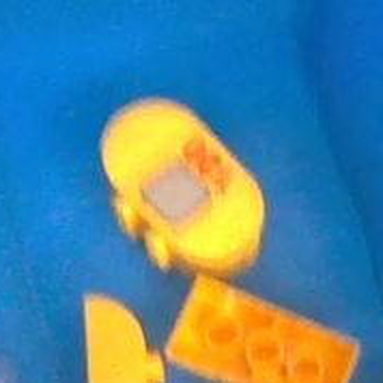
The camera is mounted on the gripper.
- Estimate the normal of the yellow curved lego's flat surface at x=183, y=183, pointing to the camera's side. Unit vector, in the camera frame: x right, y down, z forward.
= x=-0.04, y=-0.33, z=-0.94
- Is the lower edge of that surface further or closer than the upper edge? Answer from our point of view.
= closer
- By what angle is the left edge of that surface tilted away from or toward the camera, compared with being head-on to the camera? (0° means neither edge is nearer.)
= 3 deg away
